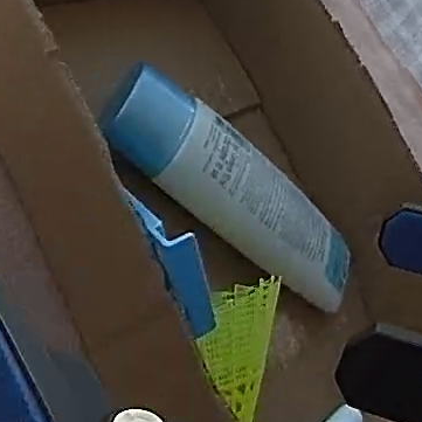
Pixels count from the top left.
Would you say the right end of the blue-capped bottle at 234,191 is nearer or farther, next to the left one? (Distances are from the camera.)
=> farther
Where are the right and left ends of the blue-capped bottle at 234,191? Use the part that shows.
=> 349,295 and 114,91
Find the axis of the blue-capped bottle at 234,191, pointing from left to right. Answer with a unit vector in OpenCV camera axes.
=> x=0.72, y=0.58, z=0.38
